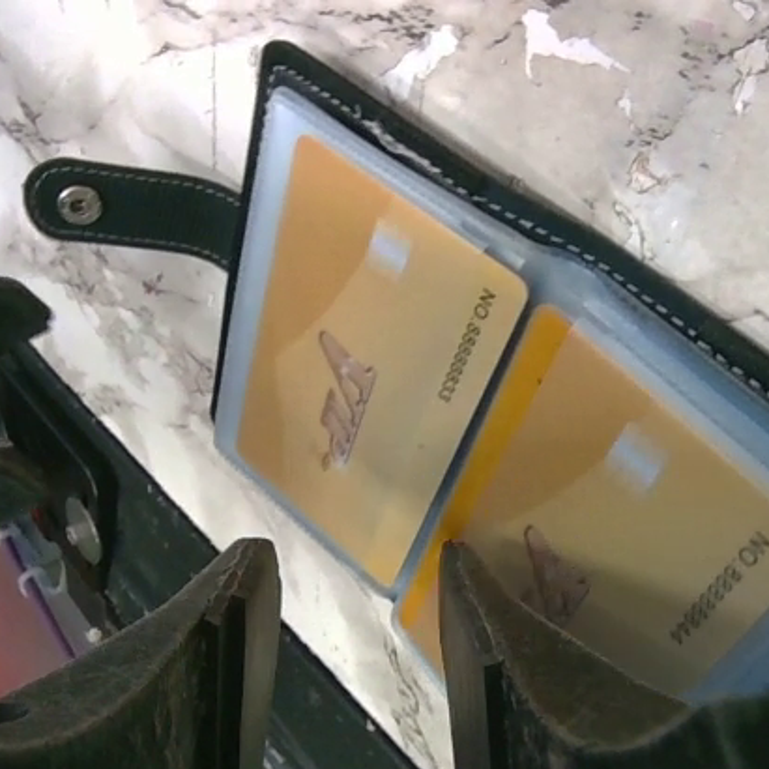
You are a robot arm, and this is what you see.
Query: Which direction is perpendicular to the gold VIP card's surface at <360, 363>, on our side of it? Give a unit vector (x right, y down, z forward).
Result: [-0.66, 0.33, -0.68]
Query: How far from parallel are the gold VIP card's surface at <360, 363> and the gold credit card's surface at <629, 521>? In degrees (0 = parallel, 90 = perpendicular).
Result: 10 degrees.
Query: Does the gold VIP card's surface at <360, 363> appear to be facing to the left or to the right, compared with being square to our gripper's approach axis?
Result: Left.
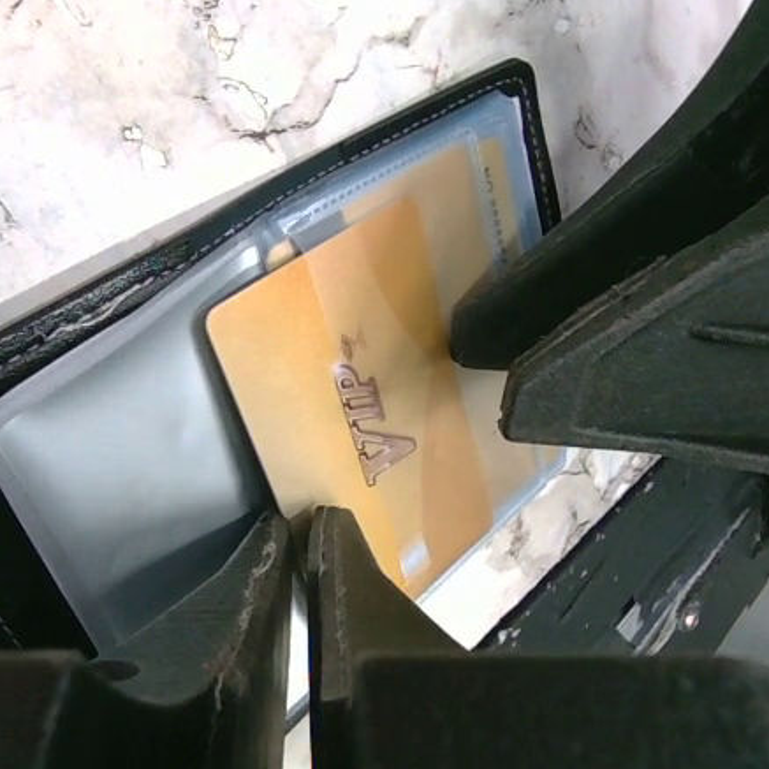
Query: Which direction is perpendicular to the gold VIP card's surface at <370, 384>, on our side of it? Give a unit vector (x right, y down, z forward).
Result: [0.72, 0.09, -0.69]
